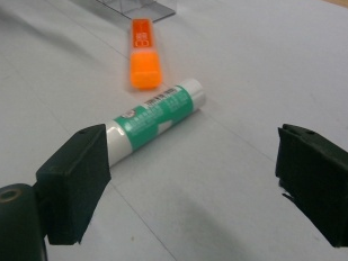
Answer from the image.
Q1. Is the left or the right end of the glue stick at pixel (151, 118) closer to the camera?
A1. The left end

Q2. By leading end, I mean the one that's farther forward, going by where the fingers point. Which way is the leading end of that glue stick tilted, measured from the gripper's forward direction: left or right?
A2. Right

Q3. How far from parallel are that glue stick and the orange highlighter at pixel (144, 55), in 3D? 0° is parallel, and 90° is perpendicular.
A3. 57°

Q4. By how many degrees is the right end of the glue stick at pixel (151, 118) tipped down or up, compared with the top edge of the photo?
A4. Up by 33°

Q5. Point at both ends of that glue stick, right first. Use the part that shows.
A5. (201, 86) and (100, 151)

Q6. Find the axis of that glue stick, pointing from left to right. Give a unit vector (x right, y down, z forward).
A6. [0.75, -0.52, 0.40]

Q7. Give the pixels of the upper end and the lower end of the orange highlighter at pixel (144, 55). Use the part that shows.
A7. (140, 19) and (148, 89)

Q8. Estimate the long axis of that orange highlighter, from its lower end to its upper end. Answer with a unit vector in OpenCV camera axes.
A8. [-0.14, -0.76, 0.64]

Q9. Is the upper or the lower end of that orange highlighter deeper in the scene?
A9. The upper end

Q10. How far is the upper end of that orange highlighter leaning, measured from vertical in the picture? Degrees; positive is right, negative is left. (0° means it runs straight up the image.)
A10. -6

